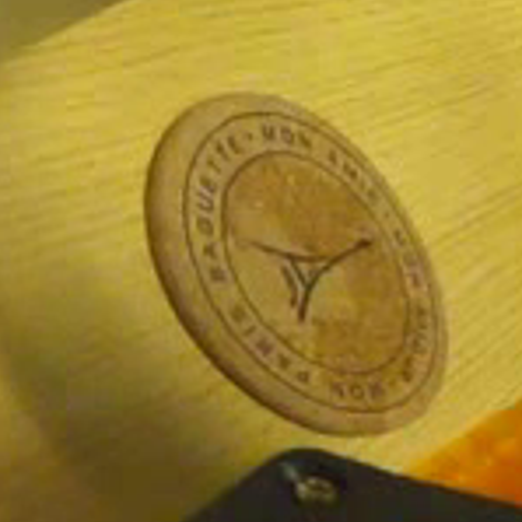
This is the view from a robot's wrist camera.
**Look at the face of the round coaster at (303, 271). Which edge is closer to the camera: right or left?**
left

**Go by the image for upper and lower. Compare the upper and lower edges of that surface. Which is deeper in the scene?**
upper

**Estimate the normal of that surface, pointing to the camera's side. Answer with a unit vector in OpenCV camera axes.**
(0.65, -0.29, -0.70)

